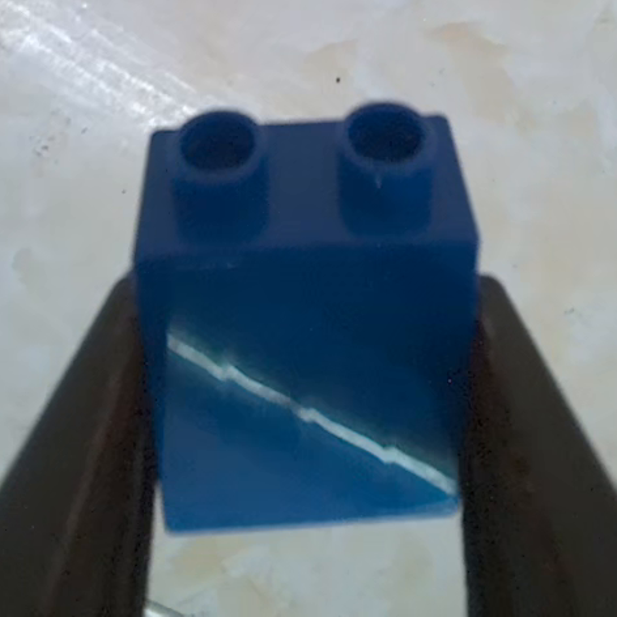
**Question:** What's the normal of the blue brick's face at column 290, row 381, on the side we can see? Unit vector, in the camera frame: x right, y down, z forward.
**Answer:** (0.03, 0.71, -0.71)

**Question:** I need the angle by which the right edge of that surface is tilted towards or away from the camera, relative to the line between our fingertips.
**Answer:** 1 degree away.

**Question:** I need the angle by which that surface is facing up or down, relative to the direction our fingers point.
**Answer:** 9 degrees up.

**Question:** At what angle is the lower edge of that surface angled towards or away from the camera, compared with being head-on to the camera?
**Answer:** 48 degrees away.

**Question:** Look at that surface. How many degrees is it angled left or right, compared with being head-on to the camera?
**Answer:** 1 degree right.

